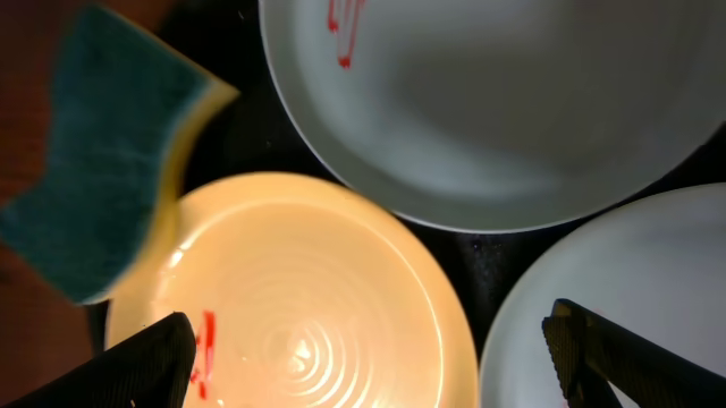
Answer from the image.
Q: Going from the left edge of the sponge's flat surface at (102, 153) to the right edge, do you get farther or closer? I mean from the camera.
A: Closer
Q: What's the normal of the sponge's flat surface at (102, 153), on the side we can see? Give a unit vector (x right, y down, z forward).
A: x=-0.15, y=0.07, z=-0.99
